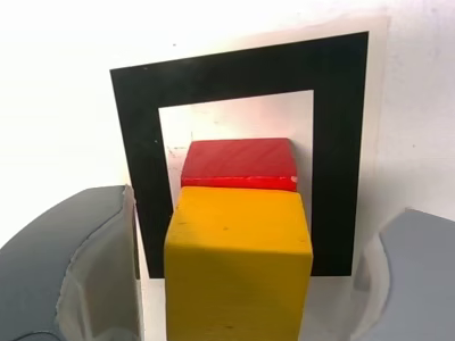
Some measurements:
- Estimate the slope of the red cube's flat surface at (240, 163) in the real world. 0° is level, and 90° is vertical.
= 87 degrees
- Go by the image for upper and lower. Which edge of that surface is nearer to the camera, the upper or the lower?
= the lower edge
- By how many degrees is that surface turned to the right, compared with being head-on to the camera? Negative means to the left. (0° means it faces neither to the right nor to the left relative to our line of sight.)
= -1
